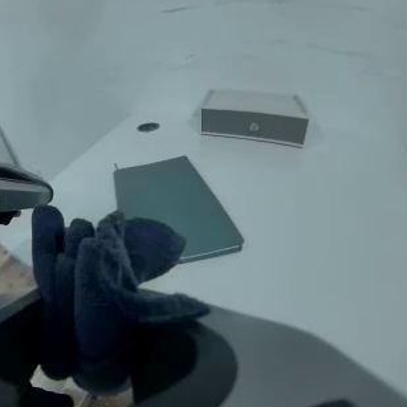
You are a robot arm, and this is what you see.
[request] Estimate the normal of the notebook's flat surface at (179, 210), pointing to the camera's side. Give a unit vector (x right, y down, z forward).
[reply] x=0.08, y=-0.73, z=-0.68
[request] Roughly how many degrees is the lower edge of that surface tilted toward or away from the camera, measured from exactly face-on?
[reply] Toward by 45°
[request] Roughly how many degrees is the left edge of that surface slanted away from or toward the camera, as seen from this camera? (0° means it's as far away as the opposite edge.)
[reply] Toward by 1°
